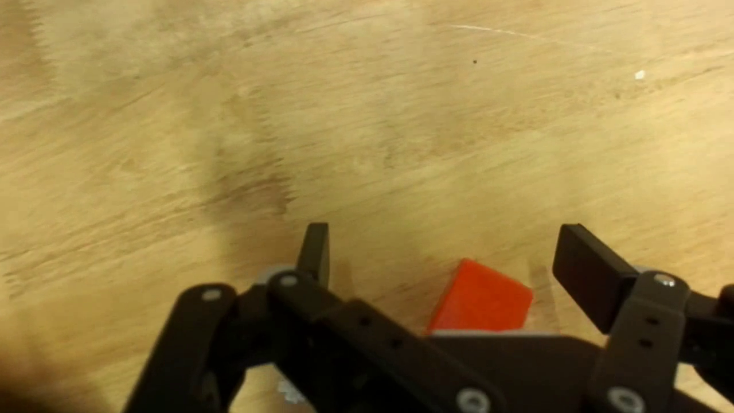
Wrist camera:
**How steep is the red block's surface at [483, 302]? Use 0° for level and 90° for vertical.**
21 degrees.

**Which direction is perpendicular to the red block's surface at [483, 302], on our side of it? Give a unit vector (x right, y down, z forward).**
x=0.01, y=-0.33, z=-0.95

